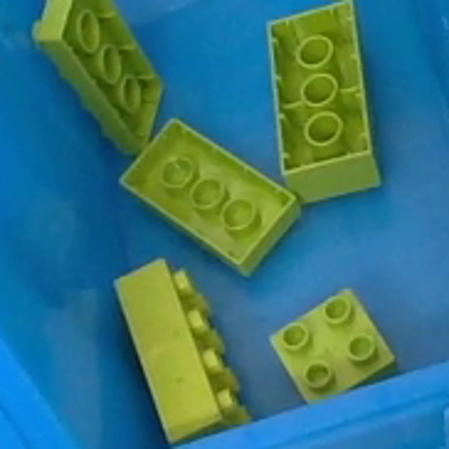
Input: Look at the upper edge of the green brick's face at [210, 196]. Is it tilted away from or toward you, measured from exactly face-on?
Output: away from me
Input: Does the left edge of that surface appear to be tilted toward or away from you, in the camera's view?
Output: away from me
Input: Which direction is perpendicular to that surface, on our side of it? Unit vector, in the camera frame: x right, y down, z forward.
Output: x=-0.33, y=-0.51, z=-0.80
